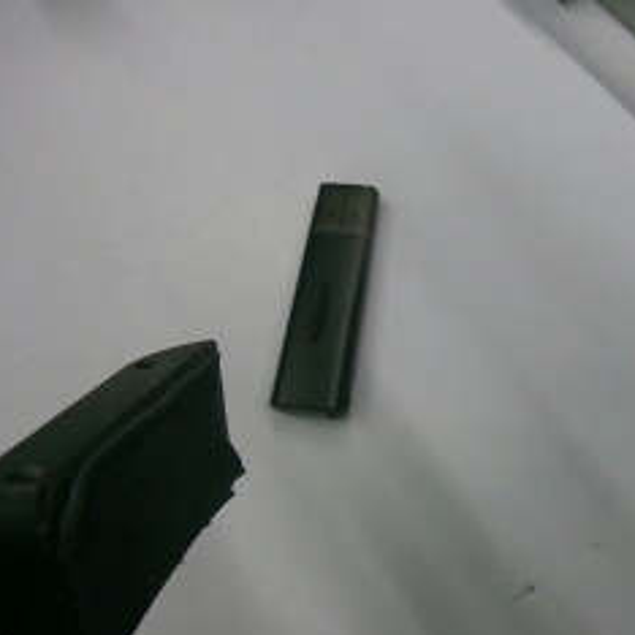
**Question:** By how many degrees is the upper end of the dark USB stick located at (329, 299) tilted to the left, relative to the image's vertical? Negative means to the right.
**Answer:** -11

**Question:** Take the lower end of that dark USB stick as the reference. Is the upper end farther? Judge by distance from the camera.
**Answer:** Yep

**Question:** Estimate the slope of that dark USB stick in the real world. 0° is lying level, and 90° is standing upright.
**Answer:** 2 degrees

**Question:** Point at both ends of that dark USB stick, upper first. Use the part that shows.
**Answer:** (352, 183) and (306, 415)

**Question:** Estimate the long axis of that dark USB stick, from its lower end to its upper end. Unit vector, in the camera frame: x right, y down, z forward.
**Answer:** x=0.19, y=-0.92, z=0.34

